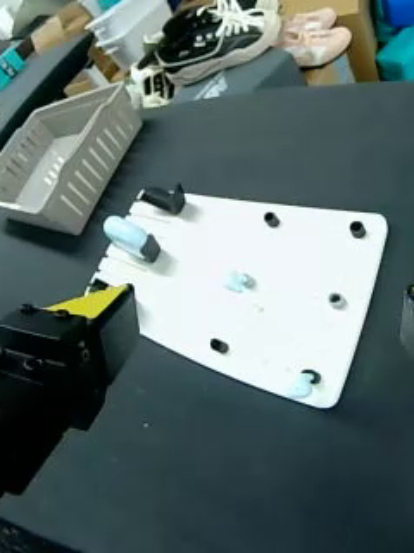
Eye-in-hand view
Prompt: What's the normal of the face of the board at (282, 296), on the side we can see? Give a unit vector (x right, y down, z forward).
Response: x=-0.52, y=-0.39, z=-0.76

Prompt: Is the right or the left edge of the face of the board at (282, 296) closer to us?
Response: the right edge

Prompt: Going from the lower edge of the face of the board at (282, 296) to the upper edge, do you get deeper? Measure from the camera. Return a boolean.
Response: true

